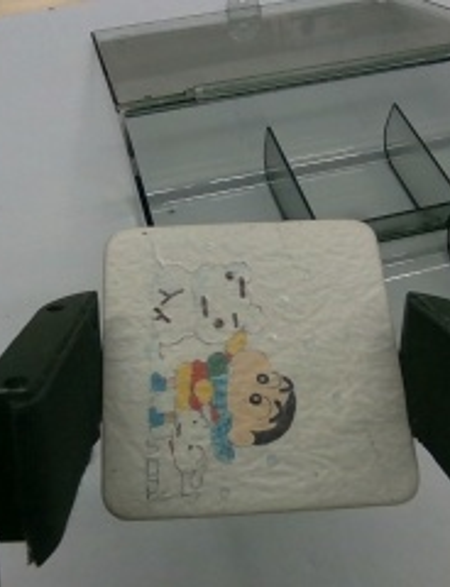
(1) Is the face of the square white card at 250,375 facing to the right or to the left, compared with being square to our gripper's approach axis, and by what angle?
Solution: 0 degrees
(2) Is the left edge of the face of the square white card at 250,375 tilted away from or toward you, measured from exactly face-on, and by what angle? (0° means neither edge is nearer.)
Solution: toward me by 5 degrees
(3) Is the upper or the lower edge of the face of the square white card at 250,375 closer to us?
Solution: the lower edge
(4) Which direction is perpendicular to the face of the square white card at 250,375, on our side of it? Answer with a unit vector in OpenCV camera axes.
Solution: x=0.04, y=-0.29, z=-0.96
